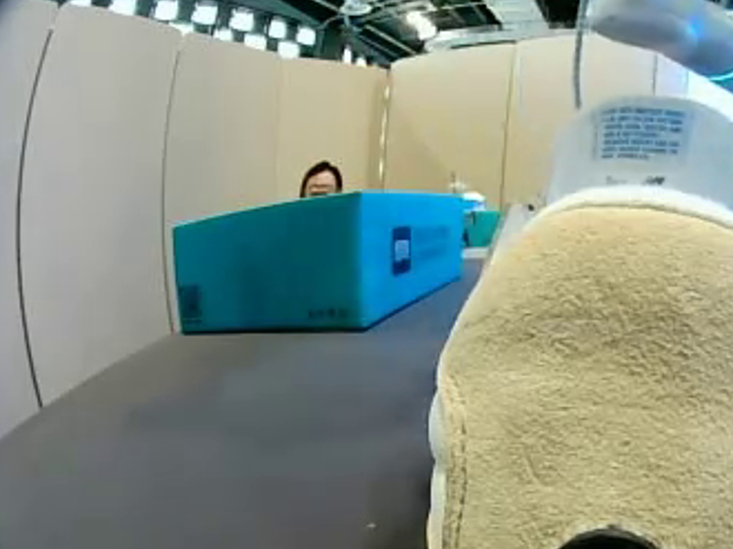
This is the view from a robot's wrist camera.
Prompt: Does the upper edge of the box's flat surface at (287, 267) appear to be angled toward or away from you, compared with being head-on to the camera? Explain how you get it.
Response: Normal (right, down, forward): x=-0.45, y=0.19, z=-0.87
Result: toward

